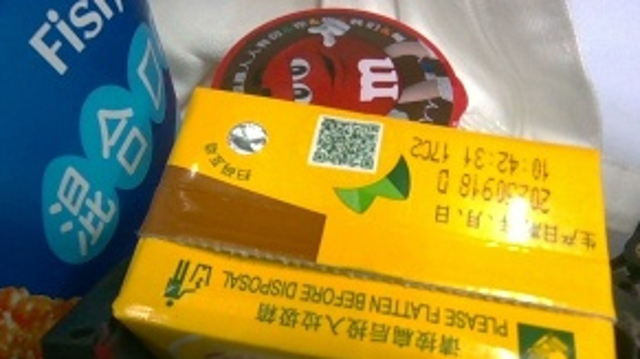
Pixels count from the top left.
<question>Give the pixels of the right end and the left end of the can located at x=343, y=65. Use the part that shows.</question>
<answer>x=473, y=81 and x=214, y=50</answer>
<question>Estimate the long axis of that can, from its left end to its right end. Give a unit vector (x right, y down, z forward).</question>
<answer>(0.99, 0.14, -0.06)</answer>
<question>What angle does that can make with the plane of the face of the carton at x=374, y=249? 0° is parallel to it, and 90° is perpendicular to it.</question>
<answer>1 degree</answer>
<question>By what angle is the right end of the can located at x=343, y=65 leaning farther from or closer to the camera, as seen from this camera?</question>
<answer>closer by 3 degrees</answer>
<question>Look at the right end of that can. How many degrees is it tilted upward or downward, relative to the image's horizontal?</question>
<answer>down by 7 degrees</answer>
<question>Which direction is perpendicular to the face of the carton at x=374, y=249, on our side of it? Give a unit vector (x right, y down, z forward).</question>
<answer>(0.01, -0.55, -0.84)</answer>
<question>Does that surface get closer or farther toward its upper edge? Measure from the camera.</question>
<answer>farther</answer>
